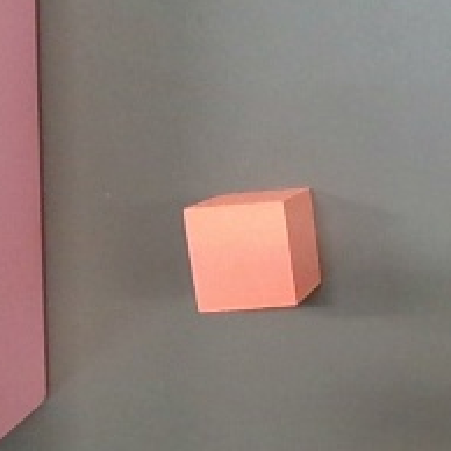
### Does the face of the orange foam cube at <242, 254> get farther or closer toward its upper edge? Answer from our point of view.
closer

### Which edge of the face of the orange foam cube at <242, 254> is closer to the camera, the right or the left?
right

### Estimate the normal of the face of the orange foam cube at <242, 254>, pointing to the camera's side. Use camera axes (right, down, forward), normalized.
(-0.32, 0.15, -0.94)

